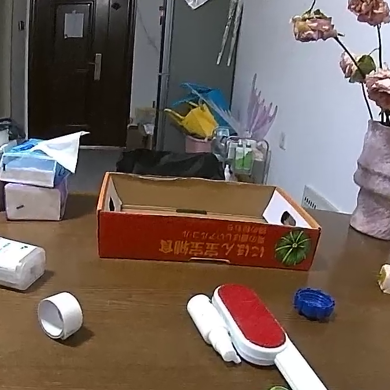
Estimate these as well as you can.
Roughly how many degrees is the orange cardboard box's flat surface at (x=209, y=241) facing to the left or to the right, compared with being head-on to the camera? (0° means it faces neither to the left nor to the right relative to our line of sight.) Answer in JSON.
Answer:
{"direction": "right", "degrees": 10}
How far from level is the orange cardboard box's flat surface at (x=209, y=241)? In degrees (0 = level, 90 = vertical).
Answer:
89 deg
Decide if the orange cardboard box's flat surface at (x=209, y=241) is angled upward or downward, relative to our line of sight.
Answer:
down
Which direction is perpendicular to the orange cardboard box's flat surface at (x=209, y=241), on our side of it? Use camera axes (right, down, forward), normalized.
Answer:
[0.13, 0.32, -0.94]
